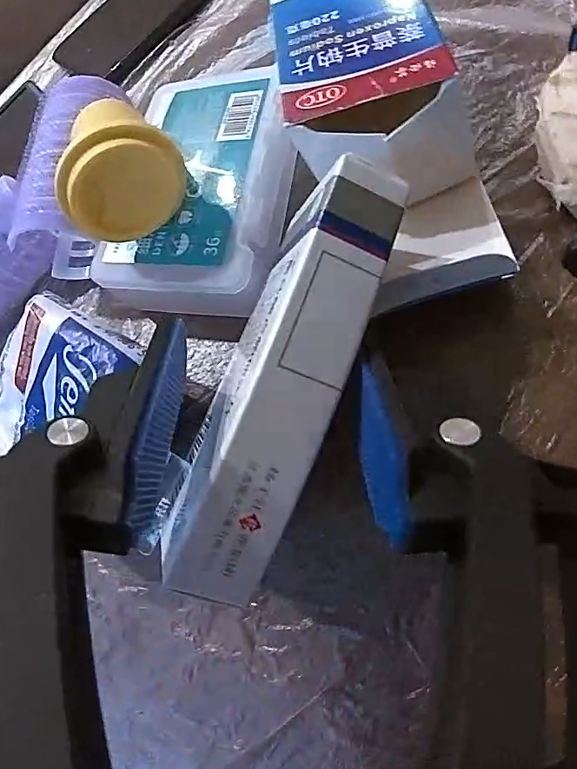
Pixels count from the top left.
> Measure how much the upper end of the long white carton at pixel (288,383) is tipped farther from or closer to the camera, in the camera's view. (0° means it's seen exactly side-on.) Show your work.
Ends: upper (370,161); lower (197,598)
Axis, lower to upper (right, down, forward): (0.36, -0.93, -0.08)
Result: Closer by 5°
